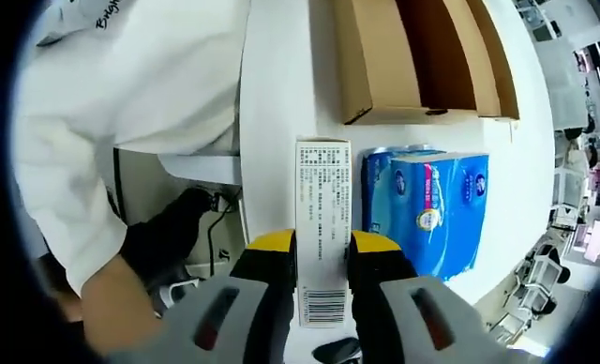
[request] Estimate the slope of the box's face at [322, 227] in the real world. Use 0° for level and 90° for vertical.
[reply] 10 degrees
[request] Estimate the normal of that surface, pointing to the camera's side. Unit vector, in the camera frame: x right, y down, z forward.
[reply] (-0.09, 0.01, -1.00)
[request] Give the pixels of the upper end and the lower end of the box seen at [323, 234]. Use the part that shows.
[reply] [321, 139] and [323, 327]
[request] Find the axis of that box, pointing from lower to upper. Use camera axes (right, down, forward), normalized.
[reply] (-0.01, -1.00, 0.00)
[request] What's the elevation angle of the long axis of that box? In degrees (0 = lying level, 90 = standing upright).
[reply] 8 degrees
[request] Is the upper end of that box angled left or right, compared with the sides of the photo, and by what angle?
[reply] 1 degree left
